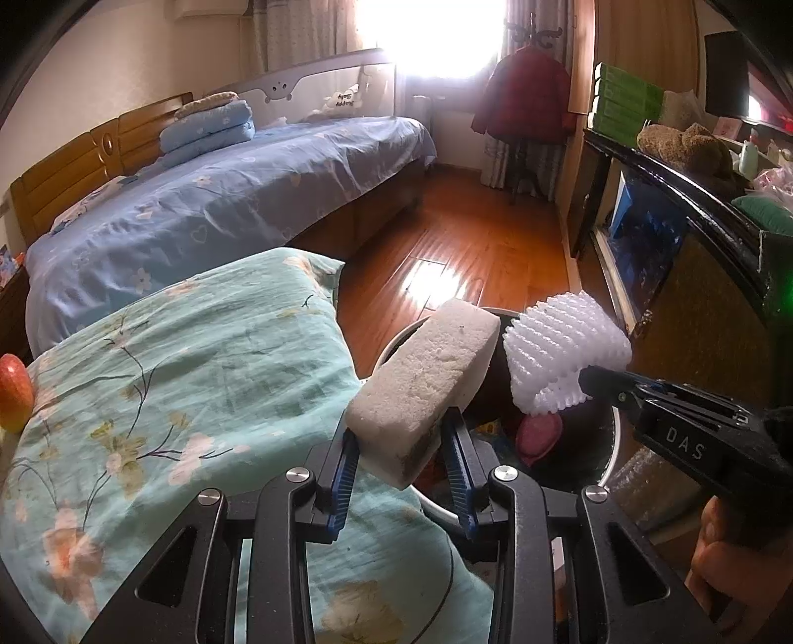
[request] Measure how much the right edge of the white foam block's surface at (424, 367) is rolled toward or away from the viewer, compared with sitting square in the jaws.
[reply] 2° away
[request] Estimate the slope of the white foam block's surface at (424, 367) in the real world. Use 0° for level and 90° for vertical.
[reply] 4°
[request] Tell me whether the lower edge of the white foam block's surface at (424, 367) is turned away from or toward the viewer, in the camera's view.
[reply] toward
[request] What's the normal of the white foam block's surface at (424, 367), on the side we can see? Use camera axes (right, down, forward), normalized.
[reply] (0.03, -0.75, -0.66)
